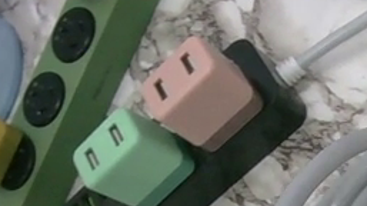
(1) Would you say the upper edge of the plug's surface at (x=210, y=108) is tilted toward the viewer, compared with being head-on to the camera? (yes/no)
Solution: Yes
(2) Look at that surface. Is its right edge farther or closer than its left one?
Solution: Farther
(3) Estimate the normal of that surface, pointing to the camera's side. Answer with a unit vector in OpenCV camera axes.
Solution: x=0.35, y=0.62, z=-0.70
